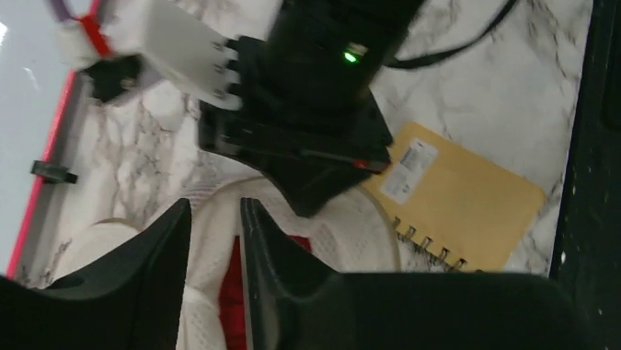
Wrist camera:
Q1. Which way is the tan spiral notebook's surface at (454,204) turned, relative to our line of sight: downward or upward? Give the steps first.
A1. Normal (right, down, forward): (-0.07, -0.25, -0.97)
Result: Upward

